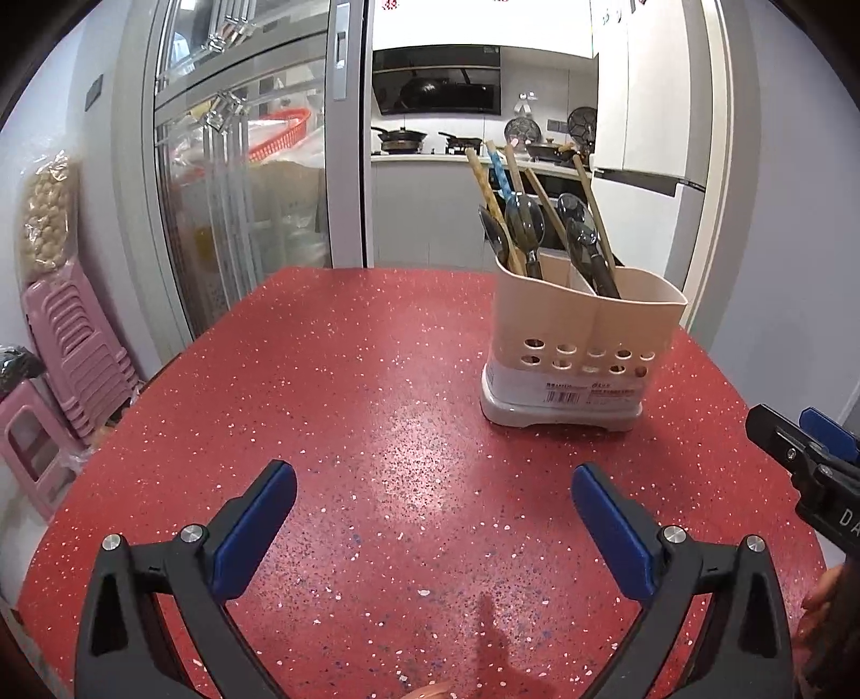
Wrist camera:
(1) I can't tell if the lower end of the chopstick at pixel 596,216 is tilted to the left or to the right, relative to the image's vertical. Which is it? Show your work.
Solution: Ends: lower 614,279; upper 574,154
Result: to the right
